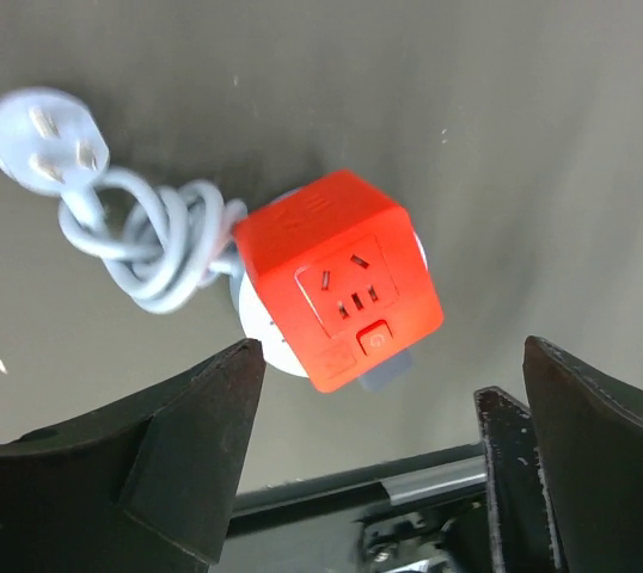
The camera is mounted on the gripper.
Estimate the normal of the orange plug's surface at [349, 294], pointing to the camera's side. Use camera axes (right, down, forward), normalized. [0.26, 0.42, -0.87]
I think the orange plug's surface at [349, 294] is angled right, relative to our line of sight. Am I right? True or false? True.
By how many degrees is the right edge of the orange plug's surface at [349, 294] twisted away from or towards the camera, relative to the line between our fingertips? Away by 23 degrees.
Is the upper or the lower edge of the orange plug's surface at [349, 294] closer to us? Upper.
